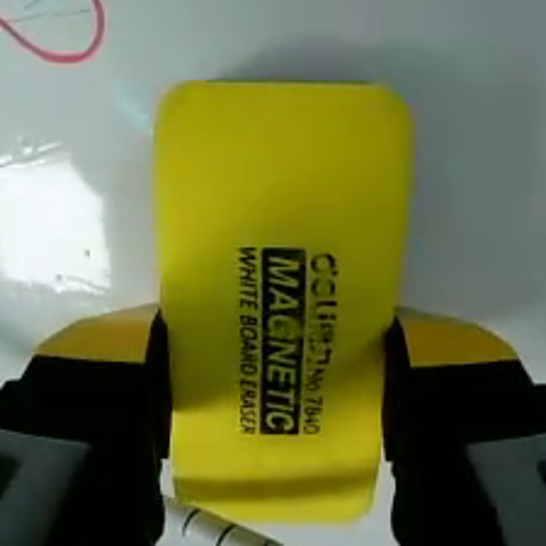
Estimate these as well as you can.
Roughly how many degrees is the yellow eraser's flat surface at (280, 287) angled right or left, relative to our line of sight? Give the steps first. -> Normal (right, down, forward): (0.00, 0.31, -0.95)
Result: 1 deg right.
